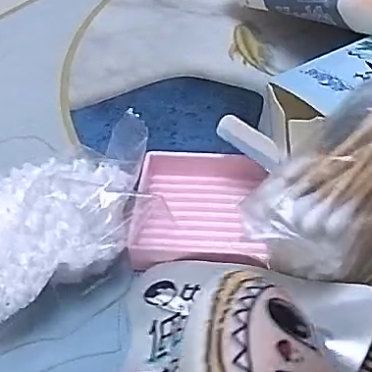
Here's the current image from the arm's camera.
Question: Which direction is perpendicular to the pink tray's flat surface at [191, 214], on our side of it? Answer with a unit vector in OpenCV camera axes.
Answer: [-0.02, -0.73, -0.68]

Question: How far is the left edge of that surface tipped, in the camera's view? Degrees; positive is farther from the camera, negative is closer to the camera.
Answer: 1

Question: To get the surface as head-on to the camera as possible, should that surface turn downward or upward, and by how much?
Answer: Turn it down by 45°.

